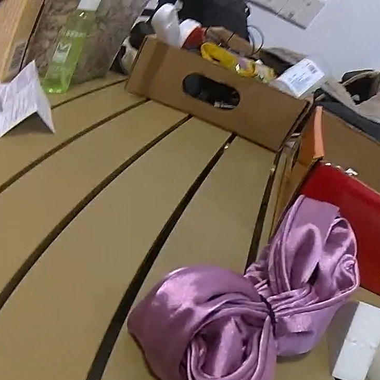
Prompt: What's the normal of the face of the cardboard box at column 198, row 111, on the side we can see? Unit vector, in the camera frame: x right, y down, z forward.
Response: [-0.26, 0.41, -0.88]

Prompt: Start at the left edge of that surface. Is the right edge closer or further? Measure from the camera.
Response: Closer.

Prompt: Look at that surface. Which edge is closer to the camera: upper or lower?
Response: Upper.

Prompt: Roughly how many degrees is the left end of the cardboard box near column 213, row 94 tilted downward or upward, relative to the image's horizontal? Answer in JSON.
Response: {"direction": "up", "degrees": 24}

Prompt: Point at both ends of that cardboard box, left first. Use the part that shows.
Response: column 132, row 61 and column 293, row 134

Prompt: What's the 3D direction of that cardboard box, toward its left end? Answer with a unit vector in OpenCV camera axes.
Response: [-0.90, -0.42, 0.07]

